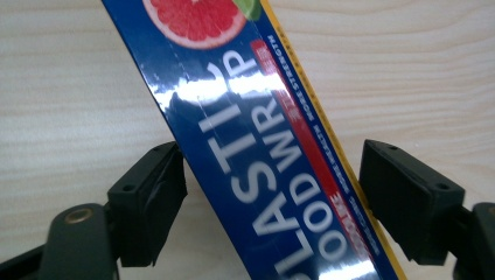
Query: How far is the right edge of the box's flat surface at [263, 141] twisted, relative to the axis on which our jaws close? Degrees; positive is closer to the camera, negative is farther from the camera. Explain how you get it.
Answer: Normal (right, down, forward): x=0.16, y=0.01, z=-0.99
Line between the fingertips: x=1.00, y=0.00, z=0.00
Result: -9
